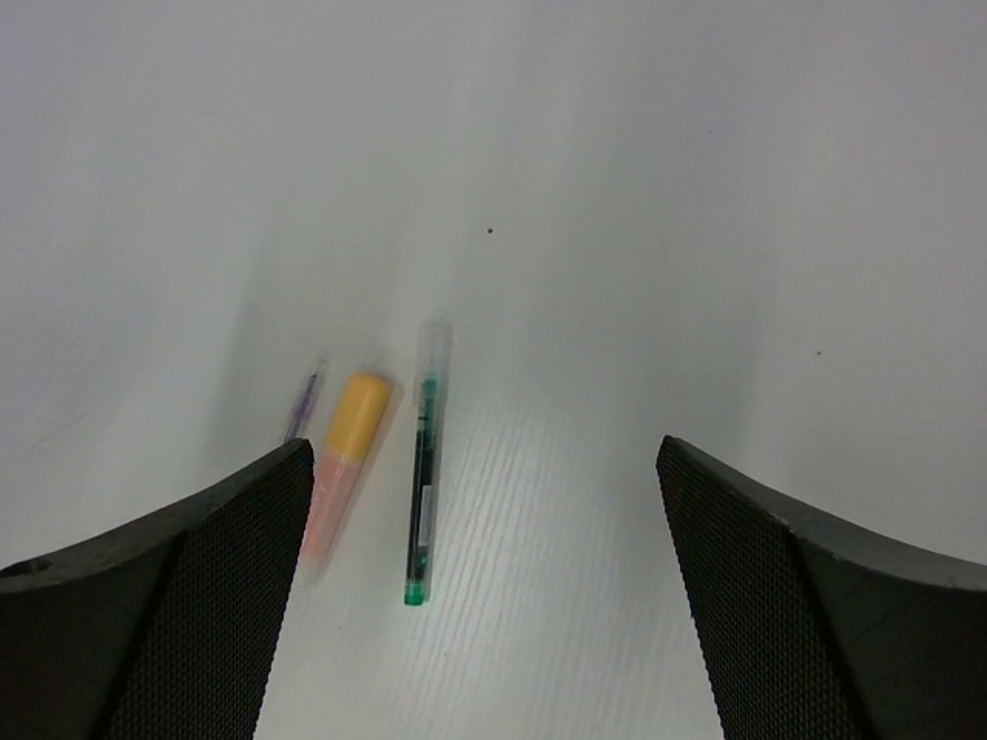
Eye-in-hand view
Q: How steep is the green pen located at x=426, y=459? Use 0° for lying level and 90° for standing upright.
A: 1°
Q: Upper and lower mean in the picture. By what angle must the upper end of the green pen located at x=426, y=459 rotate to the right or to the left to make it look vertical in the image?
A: turn it left by 4°
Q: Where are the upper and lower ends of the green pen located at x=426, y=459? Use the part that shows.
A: x=435, y=322 and x=417, y=605
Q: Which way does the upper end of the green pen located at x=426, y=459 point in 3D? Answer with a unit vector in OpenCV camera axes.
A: (0.05, -0.98, 0.18)
